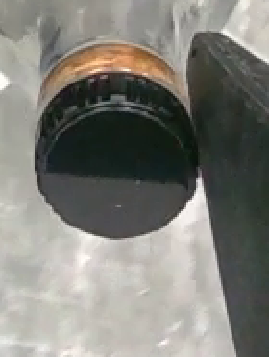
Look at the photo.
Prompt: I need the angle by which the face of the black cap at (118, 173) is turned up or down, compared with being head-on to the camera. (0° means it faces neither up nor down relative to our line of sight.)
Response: 37° down

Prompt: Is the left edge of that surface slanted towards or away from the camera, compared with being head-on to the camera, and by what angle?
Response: 2° away

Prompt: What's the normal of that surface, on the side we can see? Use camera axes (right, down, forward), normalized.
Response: (-0.01, 0.61, -0.79)

